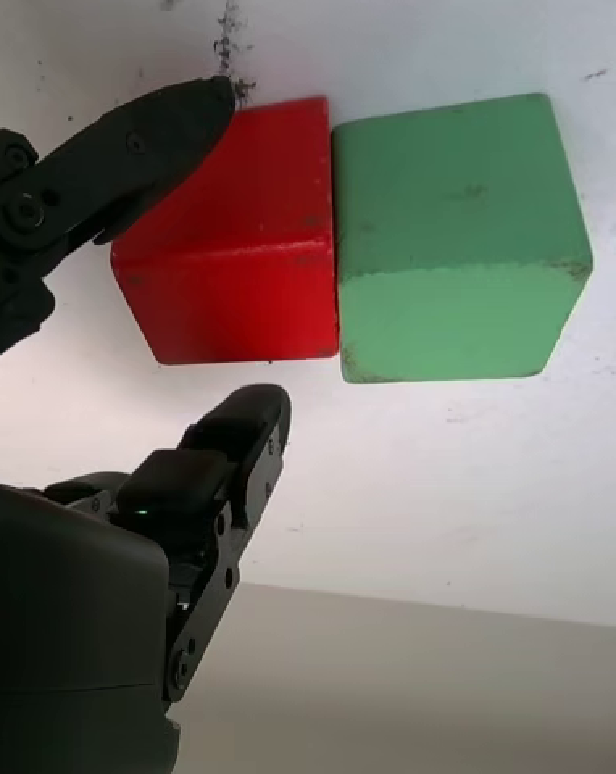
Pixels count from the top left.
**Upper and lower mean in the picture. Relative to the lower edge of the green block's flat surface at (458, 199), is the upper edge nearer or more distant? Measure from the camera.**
more distant

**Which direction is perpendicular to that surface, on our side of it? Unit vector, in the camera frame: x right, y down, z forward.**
(-0.06, -0.48, -0.88)

